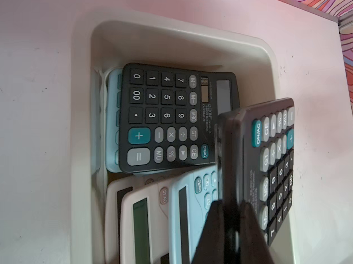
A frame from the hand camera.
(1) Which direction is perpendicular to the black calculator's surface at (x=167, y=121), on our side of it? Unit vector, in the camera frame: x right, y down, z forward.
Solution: (0.24, -0.03, -0.97)
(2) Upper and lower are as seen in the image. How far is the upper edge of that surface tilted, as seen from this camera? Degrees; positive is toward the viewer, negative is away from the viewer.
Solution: -5
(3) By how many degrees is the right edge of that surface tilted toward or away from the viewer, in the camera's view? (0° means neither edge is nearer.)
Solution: away from the viewer by 12 deg
